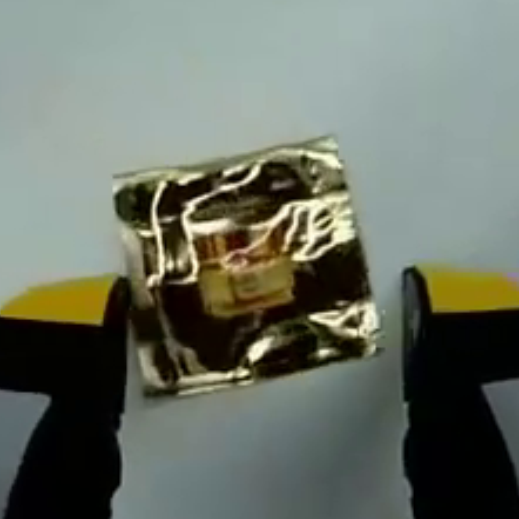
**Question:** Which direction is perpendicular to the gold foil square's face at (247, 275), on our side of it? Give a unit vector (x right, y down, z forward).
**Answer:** x=0.01, y=-0.03, z=-1.00

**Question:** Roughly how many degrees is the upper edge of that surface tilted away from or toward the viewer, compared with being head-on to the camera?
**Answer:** 0 degrees

